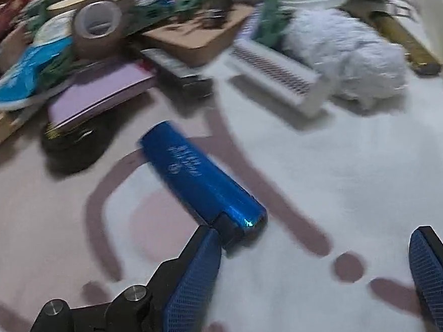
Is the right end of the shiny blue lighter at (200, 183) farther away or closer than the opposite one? Closer
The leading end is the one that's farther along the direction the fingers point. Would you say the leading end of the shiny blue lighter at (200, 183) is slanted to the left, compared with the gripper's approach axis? Yes
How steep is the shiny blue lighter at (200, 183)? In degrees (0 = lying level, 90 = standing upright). 0 degrees
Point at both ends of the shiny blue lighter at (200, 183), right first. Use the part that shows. (254, 234) and (149, 129)
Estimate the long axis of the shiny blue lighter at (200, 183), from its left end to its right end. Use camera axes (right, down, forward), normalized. x=0.61, y=0.53, z=-0.58
